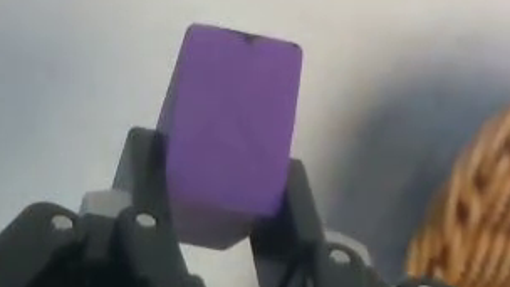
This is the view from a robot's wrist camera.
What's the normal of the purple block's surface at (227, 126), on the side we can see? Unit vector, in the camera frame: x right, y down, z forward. x=0.20, y=-0.41, z=-0.89
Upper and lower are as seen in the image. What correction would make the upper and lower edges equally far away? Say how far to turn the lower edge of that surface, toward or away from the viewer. Turn it 25 degrees away from the viewer.
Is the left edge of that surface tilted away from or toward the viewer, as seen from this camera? Toward the viewer.
